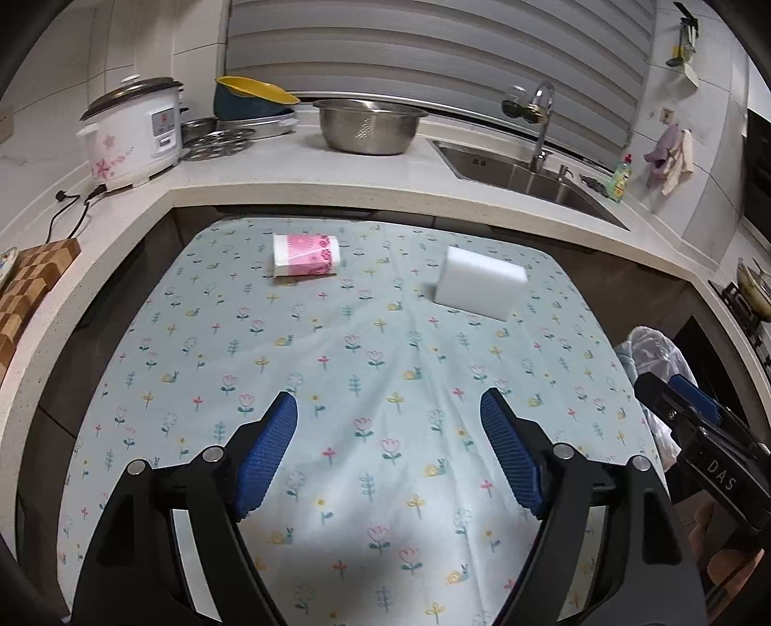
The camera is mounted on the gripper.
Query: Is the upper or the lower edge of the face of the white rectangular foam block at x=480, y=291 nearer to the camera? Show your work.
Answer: Normal (right, down, forward): x=-0.23, y=0.66, z=-0.71
Result: Upper
